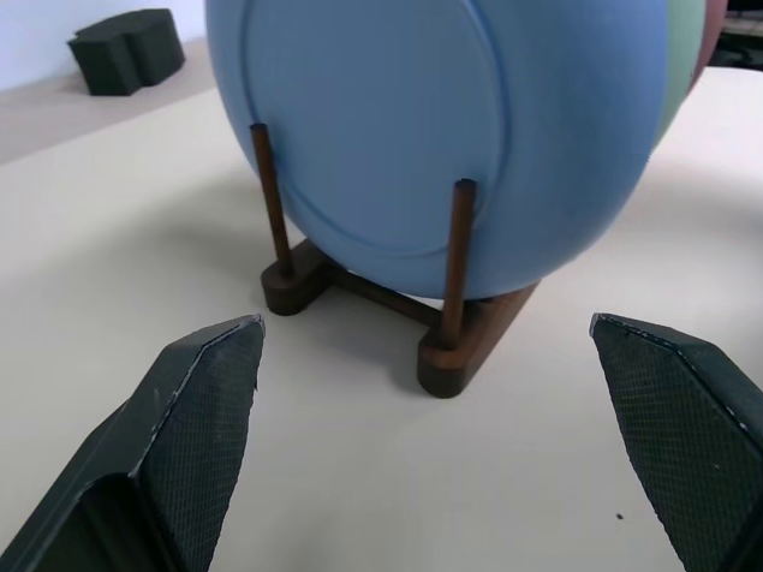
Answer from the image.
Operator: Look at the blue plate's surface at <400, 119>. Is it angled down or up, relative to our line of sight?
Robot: Down
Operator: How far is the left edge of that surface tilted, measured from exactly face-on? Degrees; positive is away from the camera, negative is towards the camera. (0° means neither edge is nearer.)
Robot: 35
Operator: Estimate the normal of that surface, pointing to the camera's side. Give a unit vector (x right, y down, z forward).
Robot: (-0.57, 0.56, -0.60)
